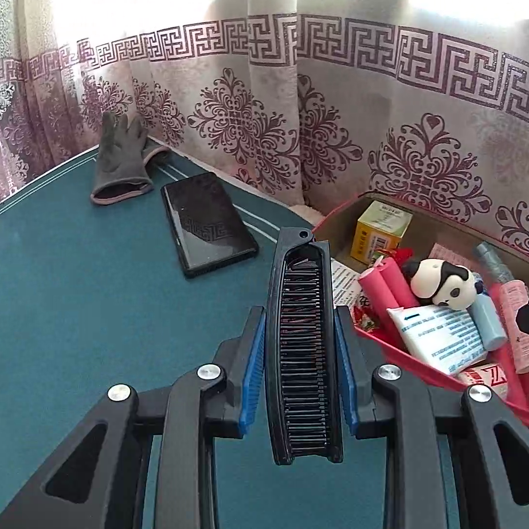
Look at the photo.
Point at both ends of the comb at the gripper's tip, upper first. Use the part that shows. (299,227) and (303,465)
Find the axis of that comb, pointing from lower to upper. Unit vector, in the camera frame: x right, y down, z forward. [0.05, -0.83, 0.55]
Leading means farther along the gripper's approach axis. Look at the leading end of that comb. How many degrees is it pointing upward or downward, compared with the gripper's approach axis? 36° upward
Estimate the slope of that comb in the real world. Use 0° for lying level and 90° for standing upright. 8°
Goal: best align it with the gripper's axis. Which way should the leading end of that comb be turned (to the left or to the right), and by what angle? turn it 1° to the right
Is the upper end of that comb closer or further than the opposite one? further
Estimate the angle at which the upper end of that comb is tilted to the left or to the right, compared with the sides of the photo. 1° to the left
